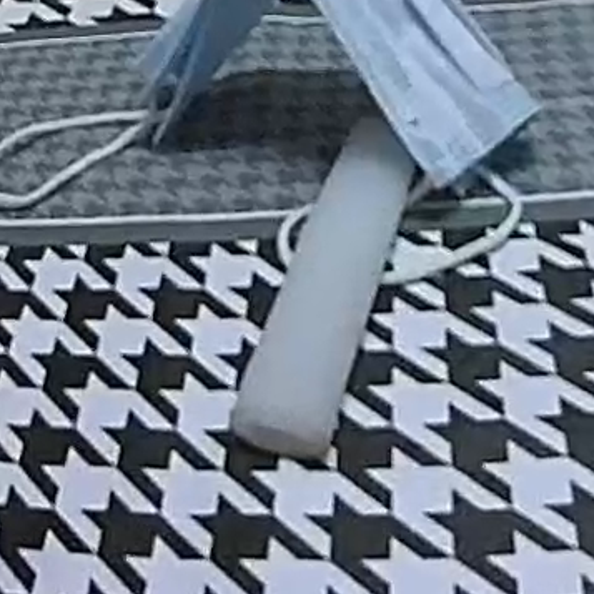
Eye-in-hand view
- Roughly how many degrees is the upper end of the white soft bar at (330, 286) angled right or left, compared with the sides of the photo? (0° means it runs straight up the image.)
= 20 deg right.
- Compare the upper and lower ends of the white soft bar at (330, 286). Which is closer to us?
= Lower.
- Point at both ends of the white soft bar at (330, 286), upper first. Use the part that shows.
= (390, 118) and (270, 453)
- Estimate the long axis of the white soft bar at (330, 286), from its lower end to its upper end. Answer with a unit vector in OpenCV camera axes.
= (0.28, -0.72, 0.64)
